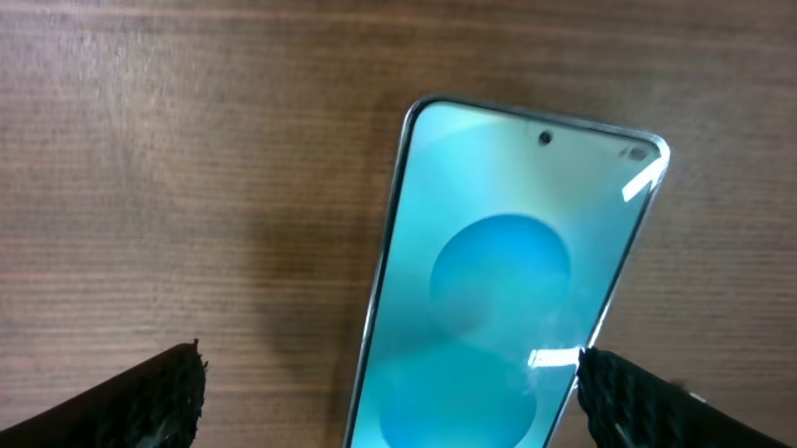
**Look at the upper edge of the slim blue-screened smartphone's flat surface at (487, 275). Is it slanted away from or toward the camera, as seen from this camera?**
toward the camera

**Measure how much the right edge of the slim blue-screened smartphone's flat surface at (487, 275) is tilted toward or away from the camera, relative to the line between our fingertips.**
away from the camera by 5 degrees

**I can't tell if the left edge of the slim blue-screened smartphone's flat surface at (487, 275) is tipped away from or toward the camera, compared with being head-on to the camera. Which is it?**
toward the camera

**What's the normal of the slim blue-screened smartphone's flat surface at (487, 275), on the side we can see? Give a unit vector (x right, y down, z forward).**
[0.09, 0.34, -0.94]

